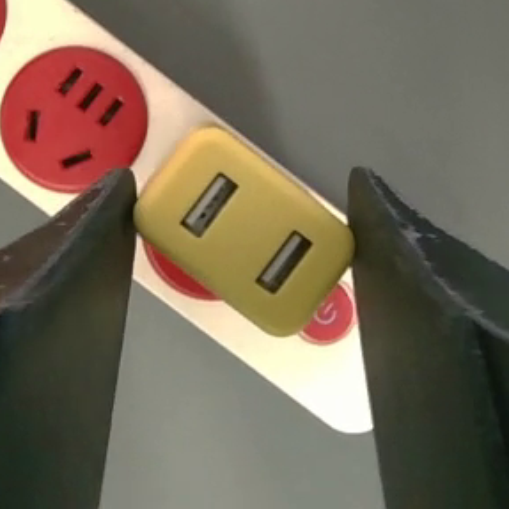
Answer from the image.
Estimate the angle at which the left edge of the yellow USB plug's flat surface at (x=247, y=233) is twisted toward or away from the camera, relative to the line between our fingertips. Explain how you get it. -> Normal (right, down, forward): (0.04, 0.17, -0.98)
Line between the fingertips: (1.00, 0.01, 0.01)
Result: Toward by 2 degrees.
